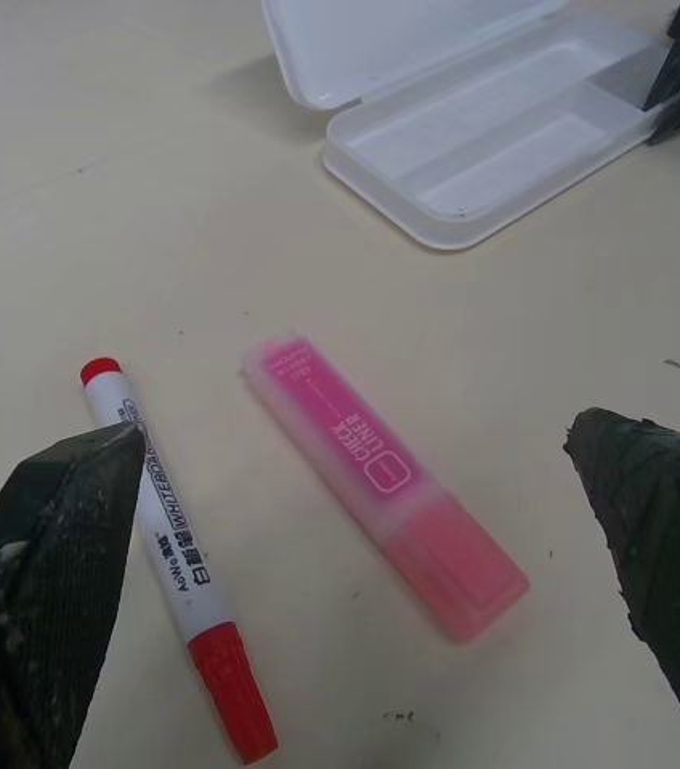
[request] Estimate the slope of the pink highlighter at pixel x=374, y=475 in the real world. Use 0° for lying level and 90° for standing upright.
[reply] 1 degree
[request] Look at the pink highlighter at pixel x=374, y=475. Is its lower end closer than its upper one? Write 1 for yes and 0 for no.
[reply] 1
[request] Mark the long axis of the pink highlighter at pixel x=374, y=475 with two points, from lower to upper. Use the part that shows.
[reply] x=497, y=618 and x=260, y=343
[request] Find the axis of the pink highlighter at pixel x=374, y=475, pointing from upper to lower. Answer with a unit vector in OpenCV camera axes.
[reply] [0.61, 0.68, -0.41]
